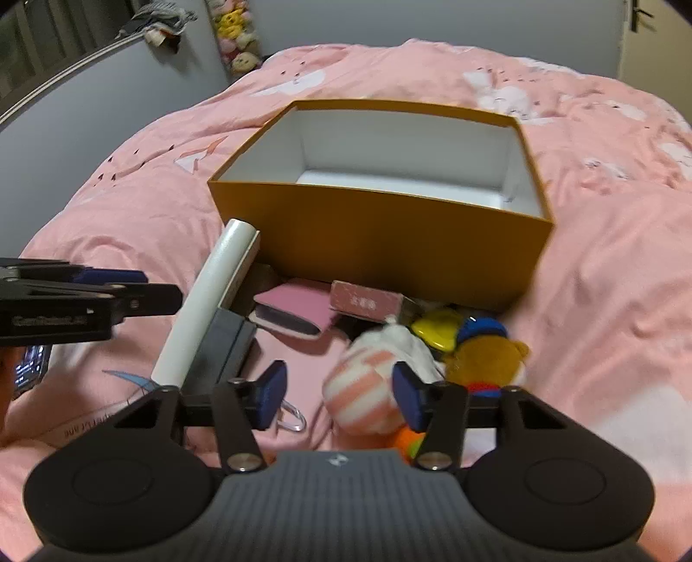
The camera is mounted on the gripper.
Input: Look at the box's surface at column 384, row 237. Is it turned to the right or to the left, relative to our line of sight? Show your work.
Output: Normal (right, down, forward): [-0.27, 0.74, -0.62]
Result: left
